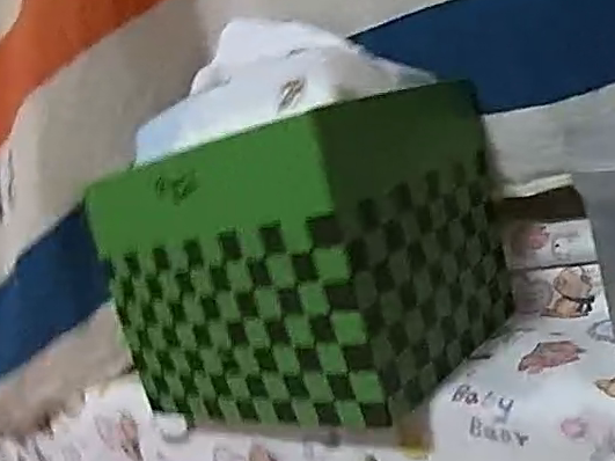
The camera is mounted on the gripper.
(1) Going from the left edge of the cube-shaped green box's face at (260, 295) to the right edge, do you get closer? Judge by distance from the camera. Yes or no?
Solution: Yes
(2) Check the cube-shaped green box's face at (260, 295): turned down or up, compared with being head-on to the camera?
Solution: Down
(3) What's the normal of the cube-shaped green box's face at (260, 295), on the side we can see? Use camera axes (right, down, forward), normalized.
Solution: x=-0.61, y=0.28, z=-0.74
